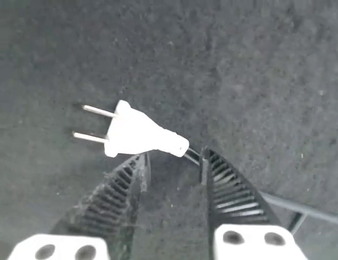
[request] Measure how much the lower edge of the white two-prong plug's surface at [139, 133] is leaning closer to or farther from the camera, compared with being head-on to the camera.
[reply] 26 degrees farther
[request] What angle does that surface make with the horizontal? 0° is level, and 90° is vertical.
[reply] 1 degree
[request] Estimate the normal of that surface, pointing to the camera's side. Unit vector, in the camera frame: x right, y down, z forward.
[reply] x=0.17, y=0.42, z=-0.89
